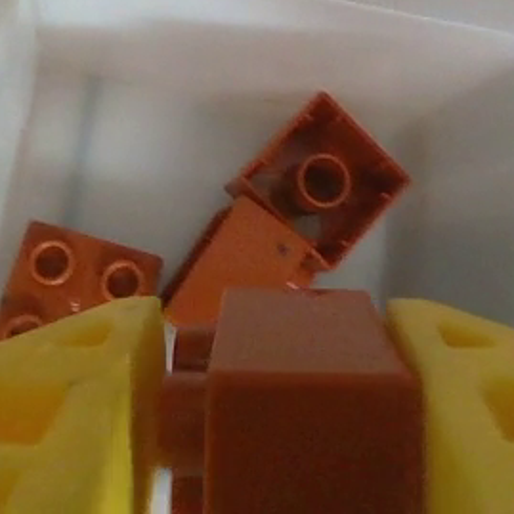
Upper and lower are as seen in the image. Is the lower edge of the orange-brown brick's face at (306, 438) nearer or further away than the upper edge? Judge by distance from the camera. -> Further away.
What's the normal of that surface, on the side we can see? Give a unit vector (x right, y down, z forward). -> (-0.03, 0.19, -0.98)
